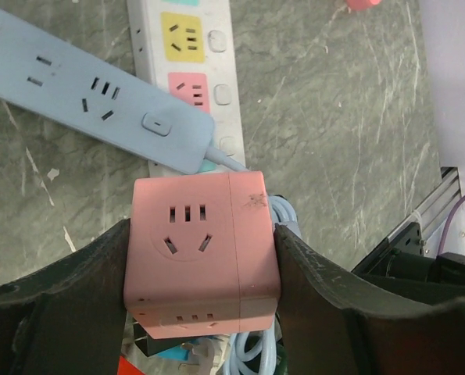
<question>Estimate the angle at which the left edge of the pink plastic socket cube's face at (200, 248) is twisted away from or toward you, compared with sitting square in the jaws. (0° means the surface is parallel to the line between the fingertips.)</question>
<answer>0°</answer>
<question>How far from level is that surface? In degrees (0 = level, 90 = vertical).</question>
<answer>46°</answer>
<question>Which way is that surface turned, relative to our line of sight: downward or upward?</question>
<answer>up</answer>
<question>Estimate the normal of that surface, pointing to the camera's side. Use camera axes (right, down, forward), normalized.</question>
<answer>x=0.02, y=-0.46, z=-0.89</answer>
